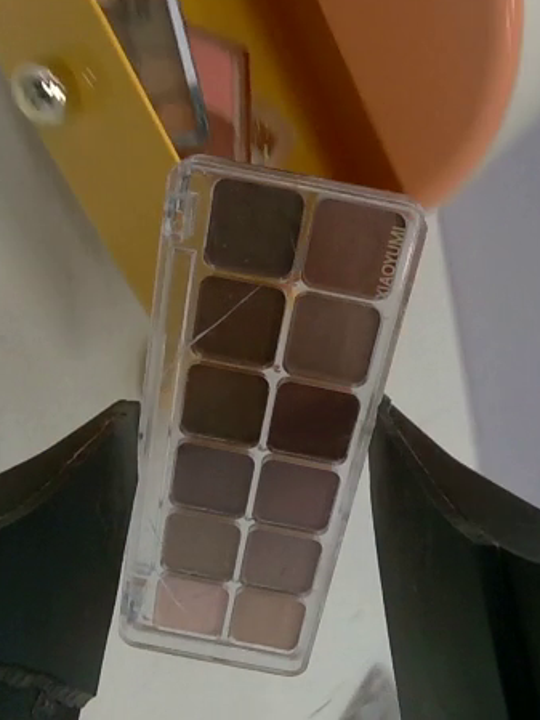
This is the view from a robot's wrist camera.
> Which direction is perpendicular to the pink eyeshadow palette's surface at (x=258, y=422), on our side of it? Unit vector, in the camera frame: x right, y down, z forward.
[-0.08, 0.35, -0.93]
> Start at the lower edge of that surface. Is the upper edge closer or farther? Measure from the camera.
Closer.
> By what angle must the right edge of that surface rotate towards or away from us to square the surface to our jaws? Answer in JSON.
{"turn": "away", "degrees": 3}
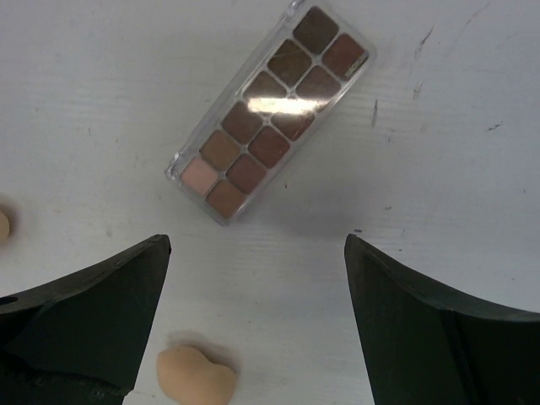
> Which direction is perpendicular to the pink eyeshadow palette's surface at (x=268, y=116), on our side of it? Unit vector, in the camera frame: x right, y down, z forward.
[-0.17, 0.20, -0.96]
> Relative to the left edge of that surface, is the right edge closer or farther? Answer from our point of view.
Closer.
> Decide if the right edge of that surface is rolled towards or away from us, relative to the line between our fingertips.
Towards.
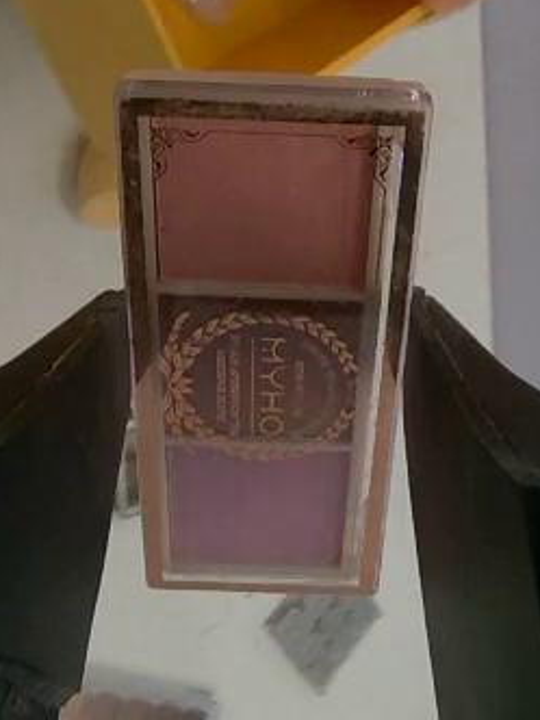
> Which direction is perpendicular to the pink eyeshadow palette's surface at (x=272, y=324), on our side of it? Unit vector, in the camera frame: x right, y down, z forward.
[-0.08, 0.59, -0.80]
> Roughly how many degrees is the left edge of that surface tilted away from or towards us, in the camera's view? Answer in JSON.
{"direction": "away", "degrees": 5}
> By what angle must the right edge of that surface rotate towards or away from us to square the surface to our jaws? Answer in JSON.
{"turn": "away", "degrees": 2}
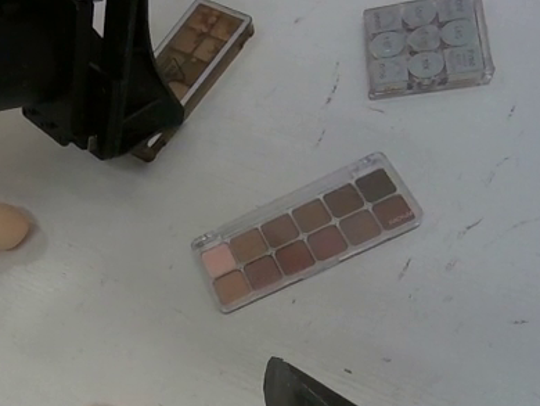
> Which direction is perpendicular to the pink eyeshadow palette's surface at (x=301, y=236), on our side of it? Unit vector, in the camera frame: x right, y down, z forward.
[-0.11, -0.48, -0.87]
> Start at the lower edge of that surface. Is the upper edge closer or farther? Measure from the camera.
Farther.
